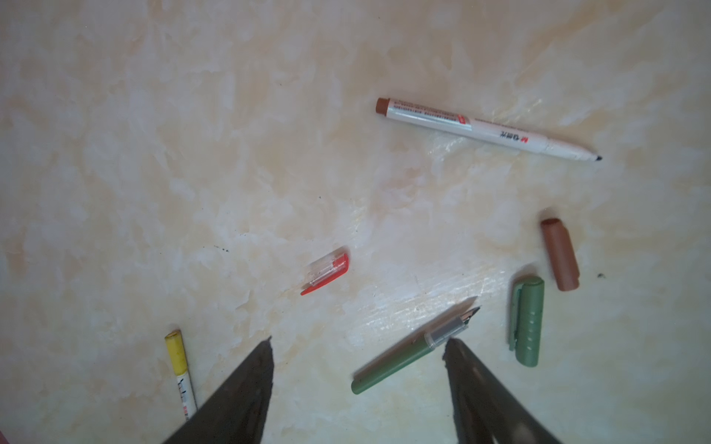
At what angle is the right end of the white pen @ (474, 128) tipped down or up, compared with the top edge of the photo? down by 14°
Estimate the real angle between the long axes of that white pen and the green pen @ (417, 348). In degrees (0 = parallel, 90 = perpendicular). 56°
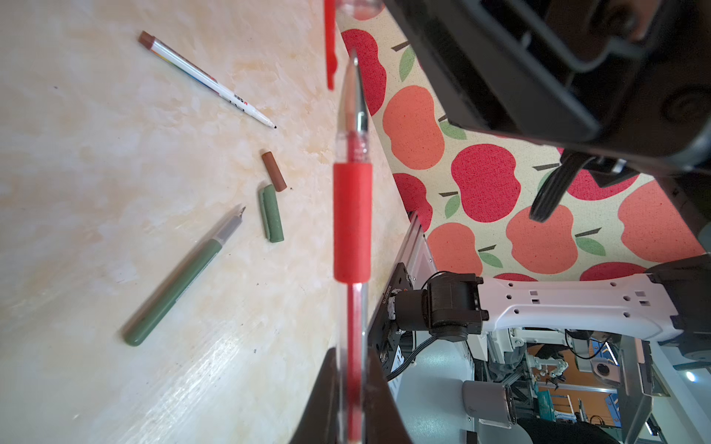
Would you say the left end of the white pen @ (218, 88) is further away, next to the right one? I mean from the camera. no
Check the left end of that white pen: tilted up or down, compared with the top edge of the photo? up
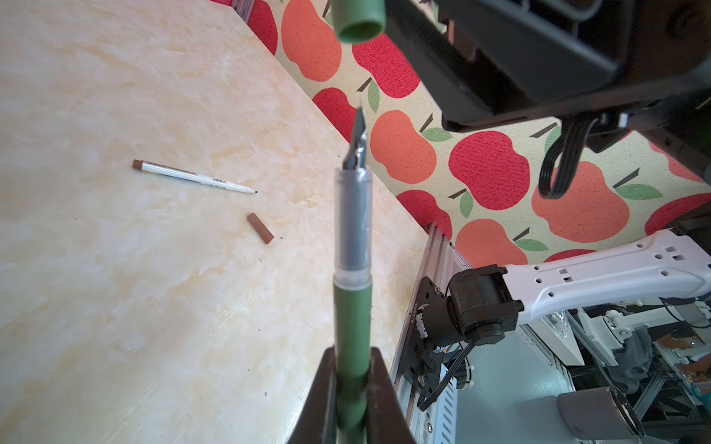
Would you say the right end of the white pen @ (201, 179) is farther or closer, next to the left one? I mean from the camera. farther
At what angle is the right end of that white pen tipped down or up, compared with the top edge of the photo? down by 13°
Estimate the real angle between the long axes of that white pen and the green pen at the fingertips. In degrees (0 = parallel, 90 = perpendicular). 72°
